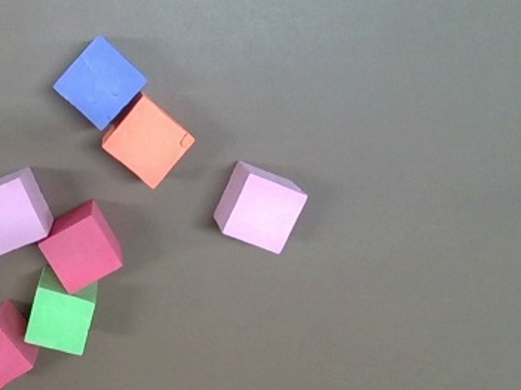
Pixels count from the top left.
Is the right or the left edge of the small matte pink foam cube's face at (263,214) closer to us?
Left
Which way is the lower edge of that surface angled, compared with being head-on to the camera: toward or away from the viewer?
Away
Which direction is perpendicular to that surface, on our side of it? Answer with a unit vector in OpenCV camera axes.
(0.16, 0.19, -0.97)
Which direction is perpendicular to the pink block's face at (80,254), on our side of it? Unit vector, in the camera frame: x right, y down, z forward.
(0.22, 0.22, -0.95)
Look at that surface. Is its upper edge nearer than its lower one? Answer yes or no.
Yes
